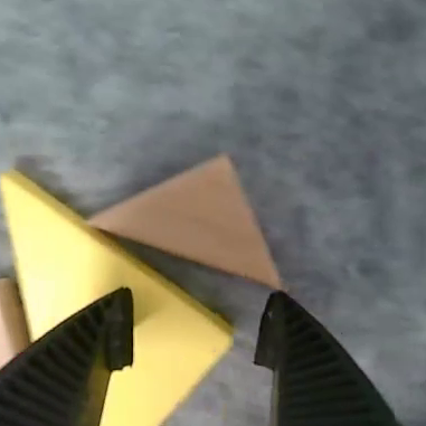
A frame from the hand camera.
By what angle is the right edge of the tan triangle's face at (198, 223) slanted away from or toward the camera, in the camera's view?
1° away

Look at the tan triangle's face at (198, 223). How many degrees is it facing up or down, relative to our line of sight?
16° down

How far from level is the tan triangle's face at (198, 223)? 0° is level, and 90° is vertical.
3°

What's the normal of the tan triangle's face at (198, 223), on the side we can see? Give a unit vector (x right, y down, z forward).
x=0.05, y=0.26, z=-0.96

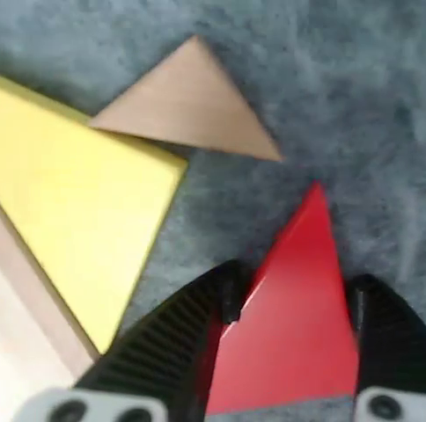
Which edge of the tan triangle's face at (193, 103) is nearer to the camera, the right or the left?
Right

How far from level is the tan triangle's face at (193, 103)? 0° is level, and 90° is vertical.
4°

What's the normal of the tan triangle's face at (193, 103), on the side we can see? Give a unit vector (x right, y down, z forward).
x=-0.15, y=0.44, z=-0.89

